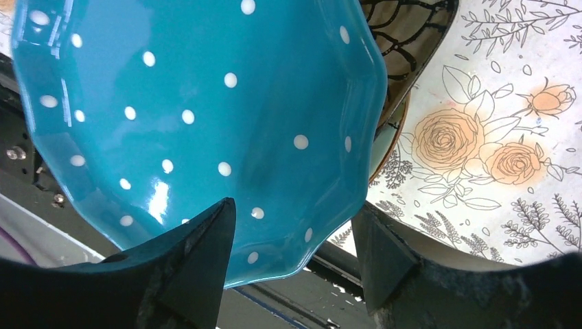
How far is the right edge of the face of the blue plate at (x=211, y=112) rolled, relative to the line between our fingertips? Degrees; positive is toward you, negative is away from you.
17

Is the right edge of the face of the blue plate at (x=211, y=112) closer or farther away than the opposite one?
closer

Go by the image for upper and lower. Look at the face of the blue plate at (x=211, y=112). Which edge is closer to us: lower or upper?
upper

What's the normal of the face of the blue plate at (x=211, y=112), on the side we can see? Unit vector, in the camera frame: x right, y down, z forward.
x=-0.31, y=0.30, z=-0.91

